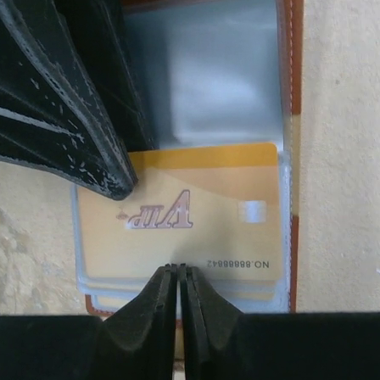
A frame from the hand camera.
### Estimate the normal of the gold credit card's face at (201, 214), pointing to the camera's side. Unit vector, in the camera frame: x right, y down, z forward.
[-0.27, 0.12, -0.96]

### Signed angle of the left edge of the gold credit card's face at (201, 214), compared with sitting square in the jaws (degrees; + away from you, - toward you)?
17

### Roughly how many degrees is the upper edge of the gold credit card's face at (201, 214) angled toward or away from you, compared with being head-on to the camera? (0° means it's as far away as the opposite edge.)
11° toward me

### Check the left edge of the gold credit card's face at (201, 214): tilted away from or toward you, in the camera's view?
away from me

